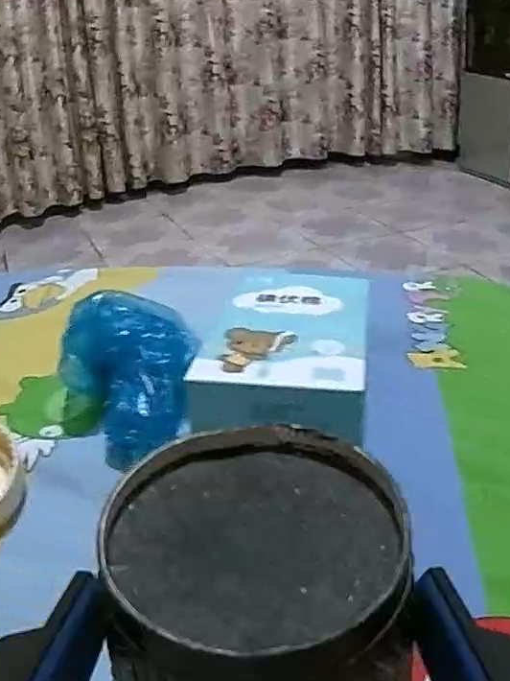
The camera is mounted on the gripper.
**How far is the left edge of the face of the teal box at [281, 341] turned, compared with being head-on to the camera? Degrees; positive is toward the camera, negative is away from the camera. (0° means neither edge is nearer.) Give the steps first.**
Normal (right, down, forward): x=-0.05, y=-0.87, z=-0.49
Result: -3

